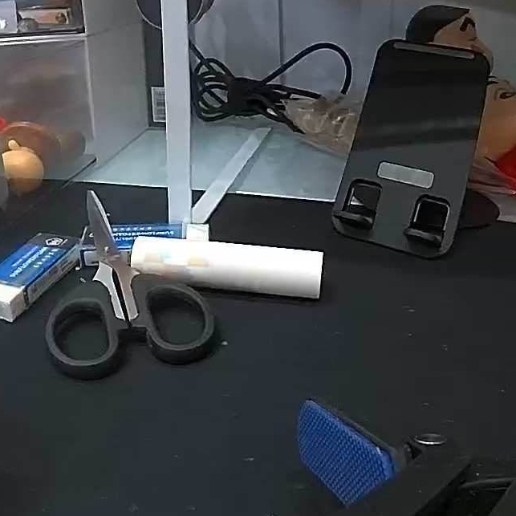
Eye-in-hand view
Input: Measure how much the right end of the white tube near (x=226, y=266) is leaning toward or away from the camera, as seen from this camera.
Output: 8 degrees toward
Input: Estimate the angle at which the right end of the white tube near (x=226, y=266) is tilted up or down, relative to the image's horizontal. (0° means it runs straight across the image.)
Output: 8 degrees down
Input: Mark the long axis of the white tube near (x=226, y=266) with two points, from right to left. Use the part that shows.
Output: (x=321, y=280) and (x=131, y=252)
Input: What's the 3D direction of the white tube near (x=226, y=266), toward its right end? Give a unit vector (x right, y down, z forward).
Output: (0.99, 0.14, -0.09)
